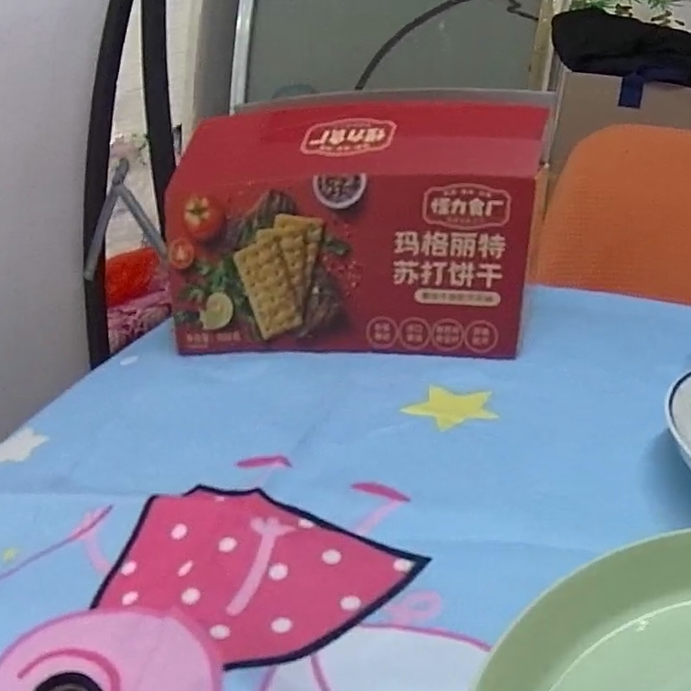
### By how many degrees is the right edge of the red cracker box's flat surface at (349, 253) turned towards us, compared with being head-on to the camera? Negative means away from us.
18

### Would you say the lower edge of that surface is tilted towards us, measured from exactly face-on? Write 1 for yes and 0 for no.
0

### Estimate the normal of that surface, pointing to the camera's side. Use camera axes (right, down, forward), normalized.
(-0.30, 0.32, -0.90)

